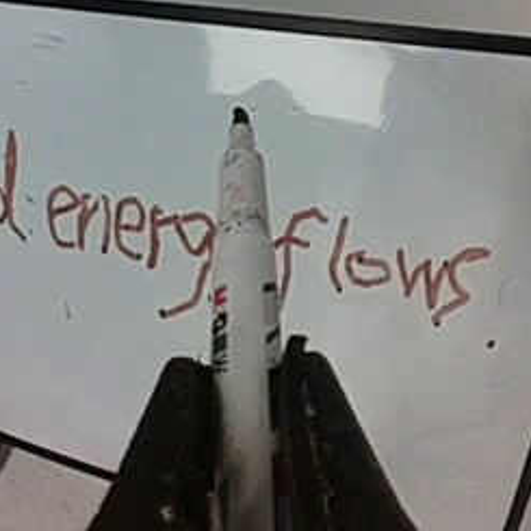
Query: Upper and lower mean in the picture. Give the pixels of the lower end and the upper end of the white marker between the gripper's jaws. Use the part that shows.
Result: (245,530) and (246,109)
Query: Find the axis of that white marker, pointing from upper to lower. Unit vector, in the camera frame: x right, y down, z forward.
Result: (0.02, 0.65, -0.76)
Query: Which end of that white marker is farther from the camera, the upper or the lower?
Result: upper
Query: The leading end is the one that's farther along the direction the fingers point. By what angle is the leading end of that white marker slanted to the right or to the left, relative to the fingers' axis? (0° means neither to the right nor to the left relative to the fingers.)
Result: 0°
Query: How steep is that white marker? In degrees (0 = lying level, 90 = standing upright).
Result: 18°
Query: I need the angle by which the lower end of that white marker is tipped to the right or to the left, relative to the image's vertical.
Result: 0°
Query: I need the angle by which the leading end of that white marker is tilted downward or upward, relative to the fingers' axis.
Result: down by 5°
